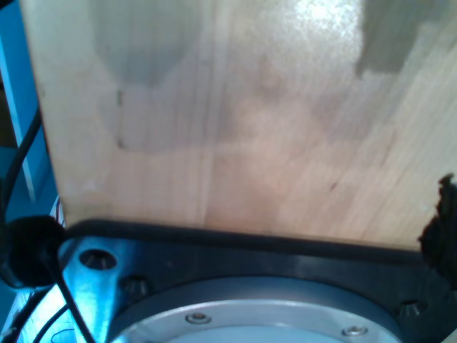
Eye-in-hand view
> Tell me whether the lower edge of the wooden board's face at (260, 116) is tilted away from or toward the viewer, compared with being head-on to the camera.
away
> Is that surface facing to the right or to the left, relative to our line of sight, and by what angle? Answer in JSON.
{"direction": "right", "degrees": 3}
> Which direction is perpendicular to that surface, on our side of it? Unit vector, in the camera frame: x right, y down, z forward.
[-0.01, 0.67, -0.74]
